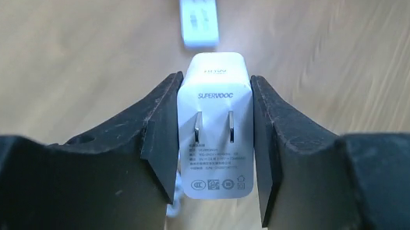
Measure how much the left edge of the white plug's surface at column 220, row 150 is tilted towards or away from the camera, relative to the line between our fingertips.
towards by 2°

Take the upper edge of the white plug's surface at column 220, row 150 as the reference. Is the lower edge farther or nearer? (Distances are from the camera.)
farther

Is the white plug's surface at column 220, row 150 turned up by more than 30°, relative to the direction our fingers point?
yes

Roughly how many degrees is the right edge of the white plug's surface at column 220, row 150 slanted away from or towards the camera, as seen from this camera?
0°

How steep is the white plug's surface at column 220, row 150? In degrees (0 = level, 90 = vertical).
33°

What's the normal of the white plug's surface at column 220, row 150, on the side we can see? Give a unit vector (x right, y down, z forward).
[-0.04, 0.42, -0.91]

